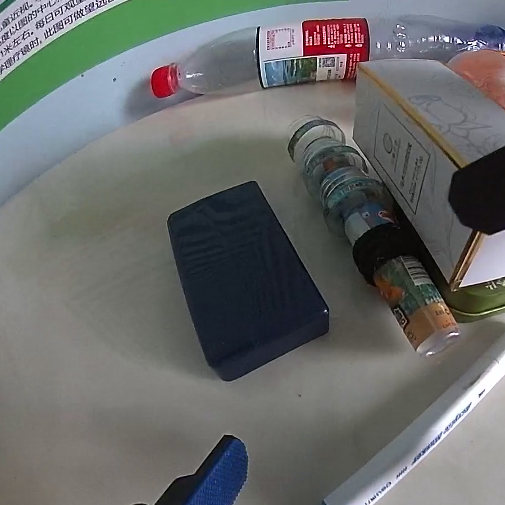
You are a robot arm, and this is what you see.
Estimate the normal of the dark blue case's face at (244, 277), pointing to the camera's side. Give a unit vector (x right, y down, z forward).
[-0.20, -0.62, -0.76]

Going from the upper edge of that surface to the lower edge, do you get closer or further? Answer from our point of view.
Closer.

